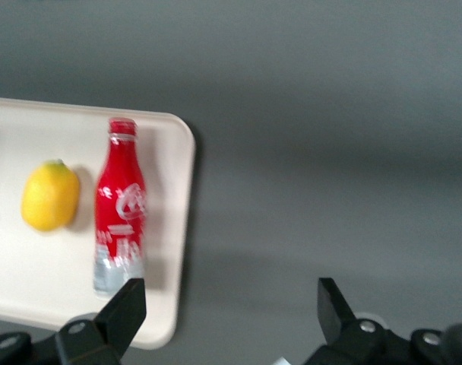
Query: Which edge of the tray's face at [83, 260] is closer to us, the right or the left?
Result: The right edge.
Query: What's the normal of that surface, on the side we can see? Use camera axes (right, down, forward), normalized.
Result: x=-0.17, y=-0.03, z=-0.99
